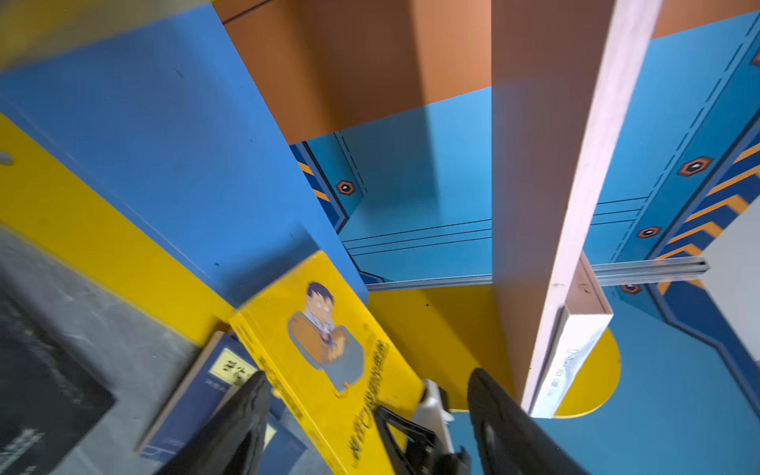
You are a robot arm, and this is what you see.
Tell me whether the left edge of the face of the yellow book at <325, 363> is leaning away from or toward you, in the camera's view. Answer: toward
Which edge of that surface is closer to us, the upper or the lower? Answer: lower
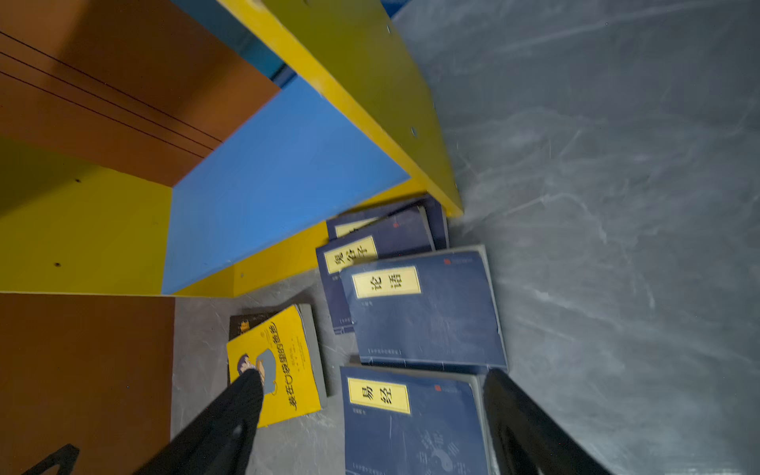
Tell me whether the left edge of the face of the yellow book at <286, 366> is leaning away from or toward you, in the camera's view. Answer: away
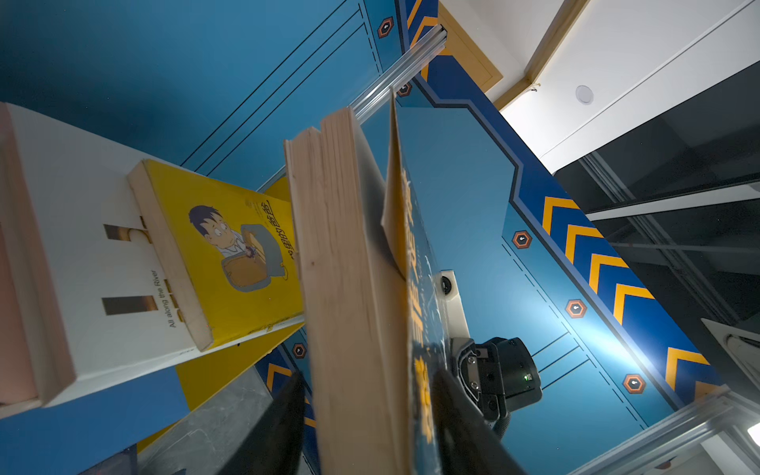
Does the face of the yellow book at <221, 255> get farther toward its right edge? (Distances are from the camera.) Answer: yes
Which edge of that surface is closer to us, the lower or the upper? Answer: lower
